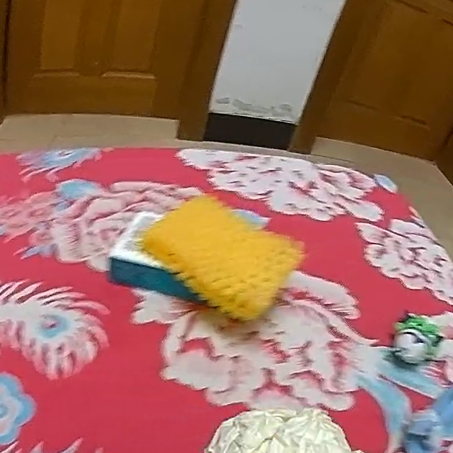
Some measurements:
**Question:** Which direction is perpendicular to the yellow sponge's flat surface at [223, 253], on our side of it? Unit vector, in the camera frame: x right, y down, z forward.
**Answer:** (0.15, -0.76, -0.64)

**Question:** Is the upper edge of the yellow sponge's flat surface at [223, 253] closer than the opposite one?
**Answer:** No.

